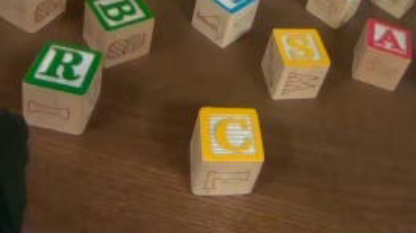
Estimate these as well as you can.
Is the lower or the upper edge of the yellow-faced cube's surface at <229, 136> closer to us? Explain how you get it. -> Normal (right, down, forward): (0.16, -0.57, -0.81)
Result: lower
